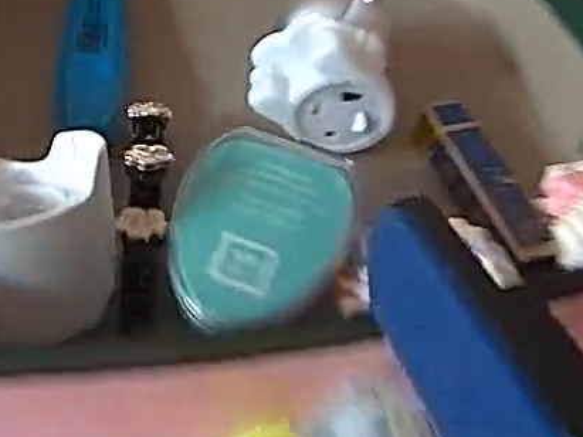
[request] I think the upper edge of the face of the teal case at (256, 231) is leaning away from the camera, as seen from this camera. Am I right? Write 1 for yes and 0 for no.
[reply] 1
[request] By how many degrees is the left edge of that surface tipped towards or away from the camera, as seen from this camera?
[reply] 14° towards.
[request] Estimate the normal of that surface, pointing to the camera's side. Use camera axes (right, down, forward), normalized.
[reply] (0.23, -0.57, -0.79)
